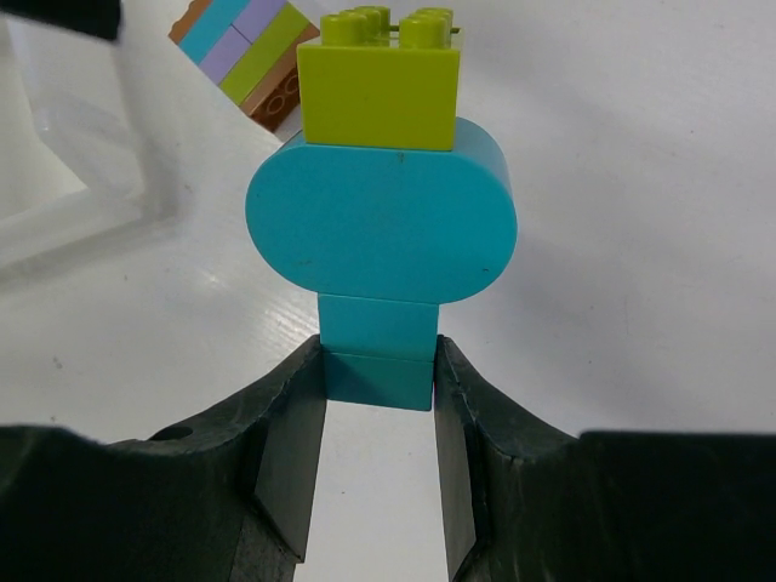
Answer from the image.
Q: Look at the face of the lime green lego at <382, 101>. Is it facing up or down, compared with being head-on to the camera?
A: down
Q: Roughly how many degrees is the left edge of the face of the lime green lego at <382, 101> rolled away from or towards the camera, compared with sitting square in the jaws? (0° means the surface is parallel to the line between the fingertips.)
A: away by 9 degrees
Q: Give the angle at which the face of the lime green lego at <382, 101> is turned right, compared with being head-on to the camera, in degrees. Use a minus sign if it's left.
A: -12
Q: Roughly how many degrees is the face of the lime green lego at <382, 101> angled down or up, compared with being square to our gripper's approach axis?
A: up by 17 degrees
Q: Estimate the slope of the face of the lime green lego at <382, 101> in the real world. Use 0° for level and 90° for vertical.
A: 32 degrees
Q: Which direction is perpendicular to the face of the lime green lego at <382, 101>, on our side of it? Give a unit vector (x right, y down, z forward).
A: x=-0.19, y=0.54, z=-0.82
